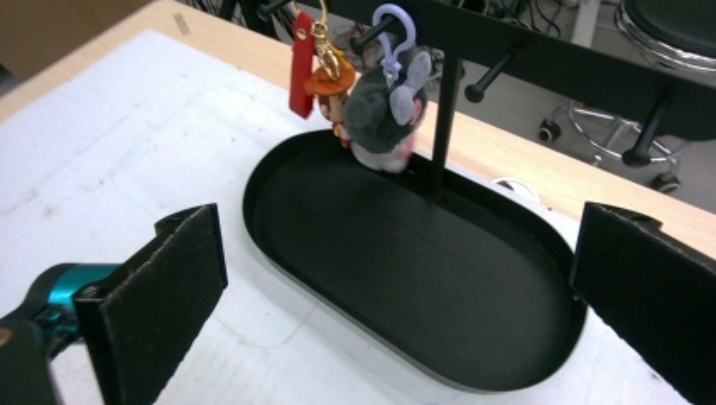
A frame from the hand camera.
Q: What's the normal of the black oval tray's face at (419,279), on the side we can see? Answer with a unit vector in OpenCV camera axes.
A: [-0.07, -0.52, -0.85]
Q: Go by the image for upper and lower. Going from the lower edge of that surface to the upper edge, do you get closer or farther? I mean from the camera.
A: farther
